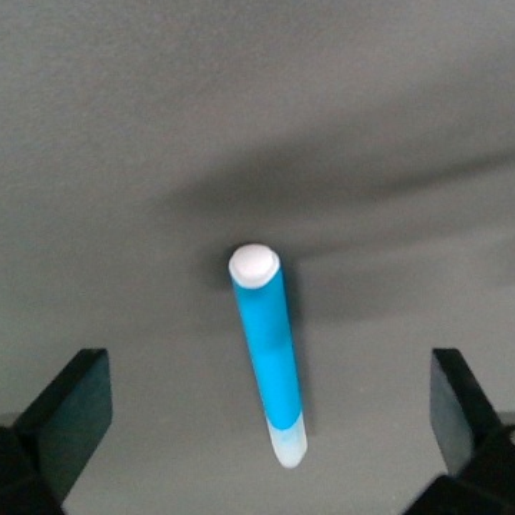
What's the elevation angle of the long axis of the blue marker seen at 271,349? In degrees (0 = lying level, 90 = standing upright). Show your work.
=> Ends: lower 295,466; upper 250,244
Axis, upper to lower (right, down, forward): (0.13, 0.67, 0.73)
Up: (-0.03, 0.75, -0.66)
Result: 1°
